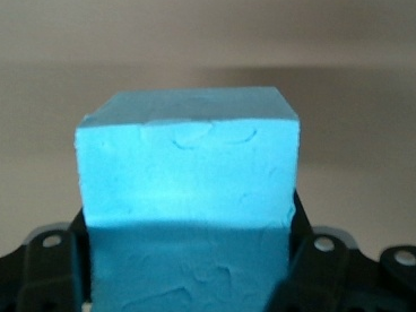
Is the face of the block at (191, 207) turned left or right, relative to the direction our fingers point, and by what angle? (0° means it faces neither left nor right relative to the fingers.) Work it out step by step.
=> Normal (right, down, forward): [0.01, 0.42, -0.91]
Fingers: [0.04, -0.36, 0.93]
Result: 2° right
